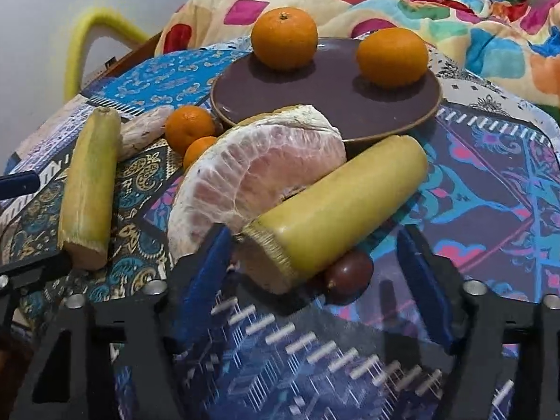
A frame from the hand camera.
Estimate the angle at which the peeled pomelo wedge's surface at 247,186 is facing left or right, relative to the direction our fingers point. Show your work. Normal (right, down, forward): [0.17, 0.03, -0.99]
Fingers: [0.10, -0.42, 0.90]
Result: 17 degrees right.
